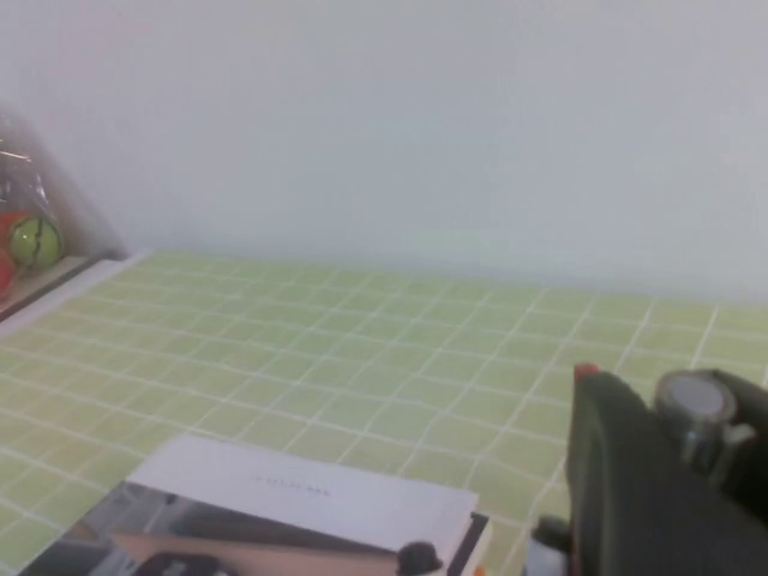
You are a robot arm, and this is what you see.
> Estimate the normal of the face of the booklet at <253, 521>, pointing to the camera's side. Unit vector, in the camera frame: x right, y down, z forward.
x=-0.19, y=-0.88, z=-0.44
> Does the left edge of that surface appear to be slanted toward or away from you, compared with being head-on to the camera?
away from me
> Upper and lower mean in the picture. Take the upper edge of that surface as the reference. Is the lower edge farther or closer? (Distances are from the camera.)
closer
